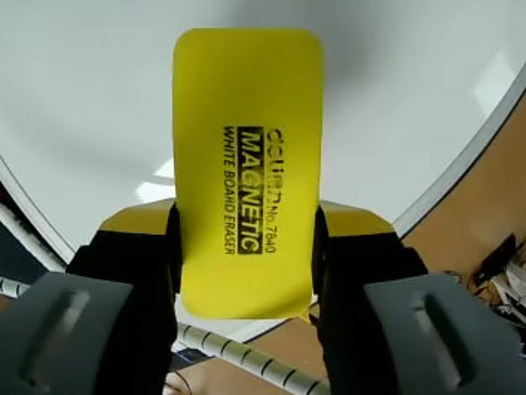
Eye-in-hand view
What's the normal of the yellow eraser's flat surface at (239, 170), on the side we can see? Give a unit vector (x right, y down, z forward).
[0.06, 0.31, -0.95]
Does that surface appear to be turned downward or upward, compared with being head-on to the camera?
Down
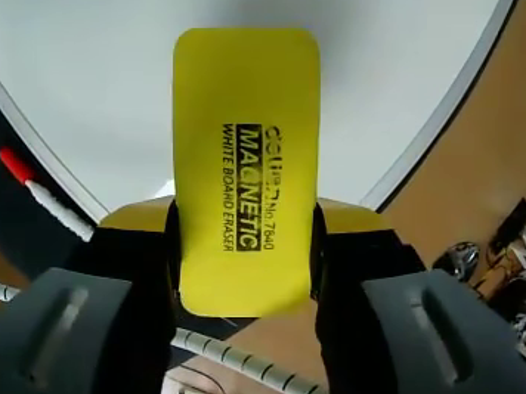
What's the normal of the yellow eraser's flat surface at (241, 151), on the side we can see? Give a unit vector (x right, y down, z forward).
[0.14, 0.20, -0.97]
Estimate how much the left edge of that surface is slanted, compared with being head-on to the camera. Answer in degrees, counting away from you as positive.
-4
